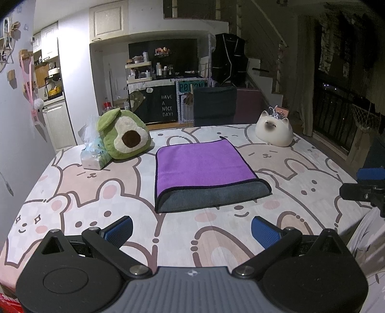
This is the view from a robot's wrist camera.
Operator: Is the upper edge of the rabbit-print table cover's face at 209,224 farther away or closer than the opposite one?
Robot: farther away
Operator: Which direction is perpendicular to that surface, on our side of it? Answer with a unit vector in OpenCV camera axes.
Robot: (-0.02, -0.86, -0.51)
